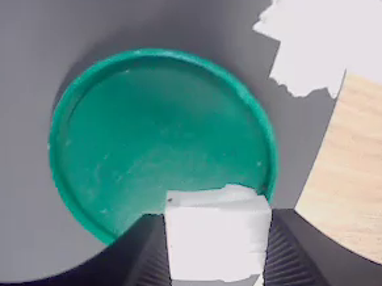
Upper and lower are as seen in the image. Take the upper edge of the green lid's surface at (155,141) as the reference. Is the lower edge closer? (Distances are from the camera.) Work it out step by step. Normal (right, down, forward): (0.04, 0.19, -0.98)
Result: No.
